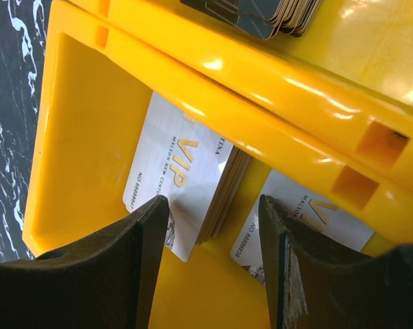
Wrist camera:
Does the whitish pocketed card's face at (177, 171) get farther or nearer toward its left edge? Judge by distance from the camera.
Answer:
farther
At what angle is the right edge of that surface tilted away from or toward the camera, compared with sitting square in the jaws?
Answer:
34° toward the camera
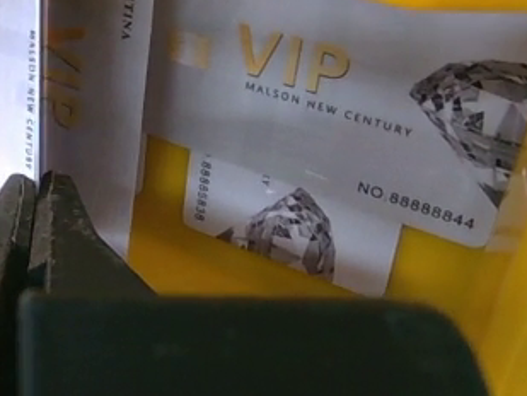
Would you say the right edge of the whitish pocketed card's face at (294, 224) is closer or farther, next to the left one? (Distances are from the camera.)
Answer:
closer
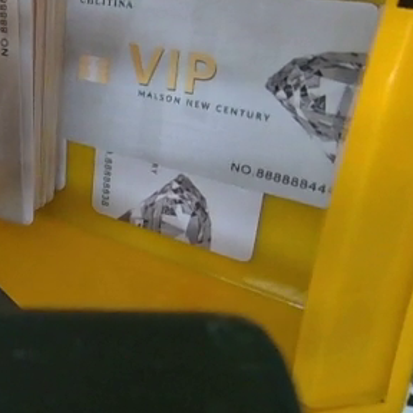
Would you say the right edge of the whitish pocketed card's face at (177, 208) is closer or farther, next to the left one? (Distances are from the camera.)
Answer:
closer
